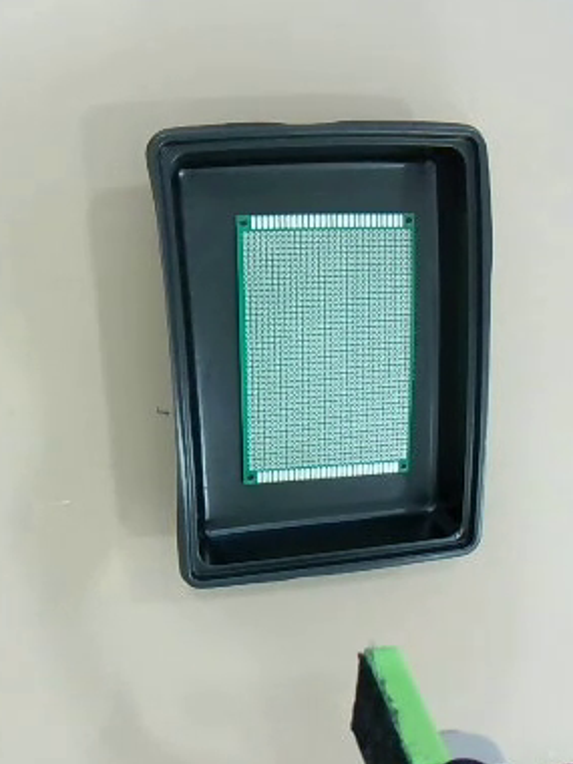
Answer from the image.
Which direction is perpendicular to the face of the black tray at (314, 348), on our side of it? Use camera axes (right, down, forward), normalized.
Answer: (0.20, 0.22, -0.95)
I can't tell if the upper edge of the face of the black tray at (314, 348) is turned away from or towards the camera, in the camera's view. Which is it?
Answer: Towards the camera.
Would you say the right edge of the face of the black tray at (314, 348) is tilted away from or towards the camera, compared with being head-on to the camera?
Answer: Away from the camera.
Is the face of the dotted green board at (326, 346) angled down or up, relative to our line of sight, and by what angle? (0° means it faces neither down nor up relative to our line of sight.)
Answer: 10 degrees down.
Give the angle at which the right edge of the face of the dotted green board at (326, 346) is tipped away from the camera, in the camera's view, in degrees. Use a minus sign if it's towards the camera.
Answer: 15
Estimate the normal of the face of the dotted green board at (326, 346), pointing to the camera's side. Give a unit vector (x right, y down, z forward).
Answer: (0.20, 0.22, -0.95)
